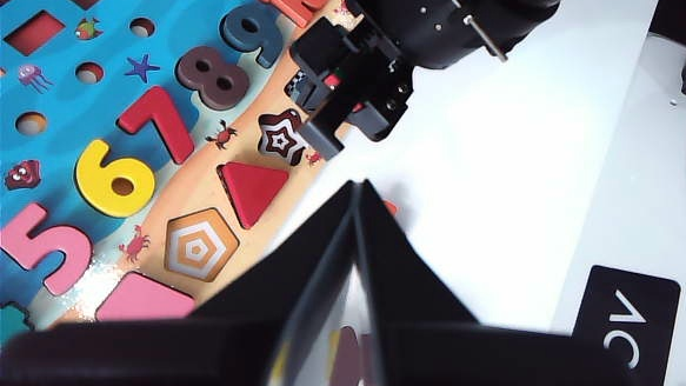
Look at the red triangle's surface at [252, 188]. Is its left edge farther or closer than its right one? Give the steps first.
Normal (right, down, forward): (0.45, -0.20, -0.87)
Result: Closer.
